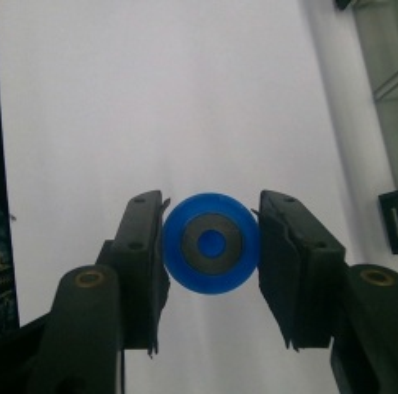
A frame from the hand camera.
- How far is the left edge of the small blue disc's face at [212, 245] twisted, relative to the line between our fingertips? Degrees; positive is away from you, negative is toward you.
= 0
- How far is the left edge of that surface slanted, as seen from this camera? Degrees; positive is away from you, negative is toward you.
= -6
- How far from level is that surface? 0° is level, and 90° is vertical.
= 13°
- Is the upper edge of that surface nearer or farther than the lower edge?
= nearer
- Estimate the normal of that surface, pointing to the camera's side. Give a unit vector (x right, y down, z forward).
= (0.06, 0.09, -0.99)
